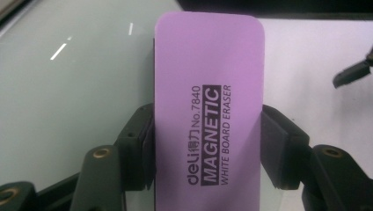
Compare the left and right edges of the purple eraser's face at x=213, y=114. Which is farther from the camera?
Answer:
The right edge.
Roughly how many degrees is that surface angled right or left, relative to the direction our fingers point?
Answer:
5 degrees right.
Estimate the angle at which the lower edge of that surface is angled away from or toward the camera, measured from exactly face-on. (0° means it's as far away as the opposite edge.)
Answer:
5 degrees away from the camera.
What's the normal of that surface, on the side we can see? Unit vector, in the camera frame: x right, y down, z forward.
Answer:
(0.08, 0.03, -1.00)
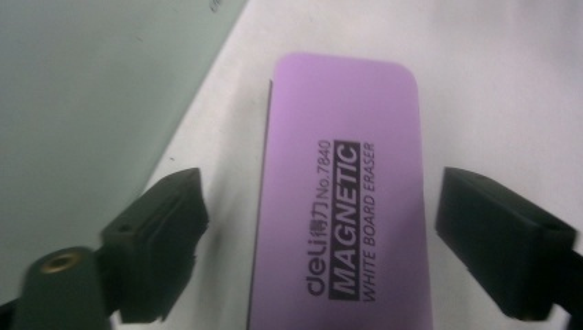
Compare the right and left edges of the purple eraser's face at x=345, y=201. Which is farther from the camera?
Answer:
The right edge.
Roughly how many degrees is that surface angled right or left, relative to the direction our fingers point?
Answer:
8 degrees right.
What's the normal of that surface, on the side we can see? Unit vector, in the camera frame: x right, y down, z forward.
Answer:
(0.11, -0.27, -0.96)
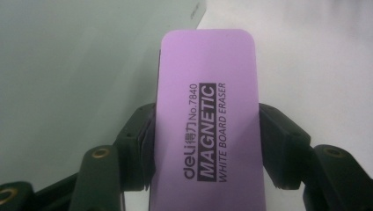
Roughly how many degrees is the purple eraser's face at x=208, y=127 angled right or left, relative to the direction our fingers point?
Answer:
2 degrees left.
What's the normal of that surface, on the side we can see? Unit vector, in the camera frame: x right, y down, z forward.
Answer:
(-0.03, -0.19, -0.98)
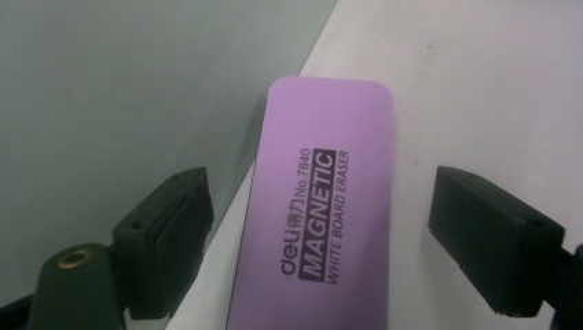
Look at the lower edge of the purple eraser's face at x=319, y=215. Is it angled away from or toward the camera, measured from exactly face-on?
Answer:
Toward the camera.
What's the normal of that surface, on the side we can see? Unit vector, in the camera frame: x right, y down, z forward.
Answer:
(-0.04, -0.32, -0.95)
